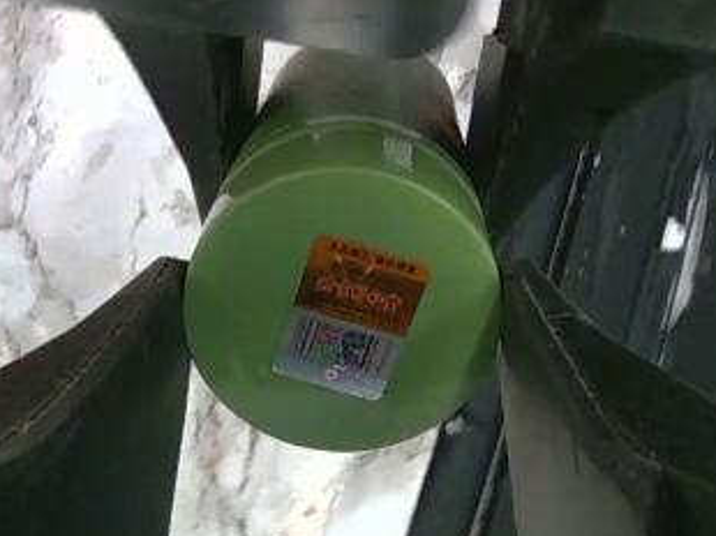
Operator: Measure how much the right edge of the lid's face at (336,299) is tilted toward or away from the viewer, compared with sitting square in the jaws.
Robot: Away by 1 degree
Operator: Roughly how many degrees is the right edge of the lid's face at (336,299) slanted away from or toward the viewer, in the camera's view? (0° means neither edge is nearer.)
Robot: Toward by 2 degrees
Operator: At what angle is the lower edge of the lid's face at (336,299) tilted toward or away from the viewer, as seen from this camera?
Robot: Away by 25 degrees
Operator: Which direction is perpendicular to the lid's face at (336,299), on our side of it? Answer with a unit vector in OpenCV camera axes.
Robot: x=-0.01, y=0.40, z=-0.92
